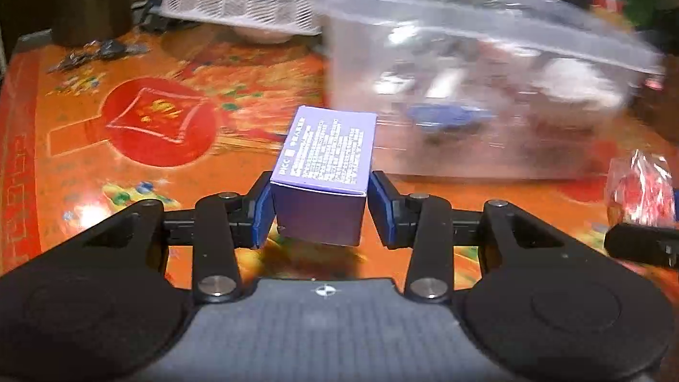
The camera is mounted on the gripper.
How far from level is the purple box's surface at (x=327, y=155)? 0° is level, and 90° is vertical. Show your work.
Normal (right, down, forward): x=0.03, y=-0.63, z=-0.77
Up: x=0.11, y=-0.74, z=-0.67
Result: 10°
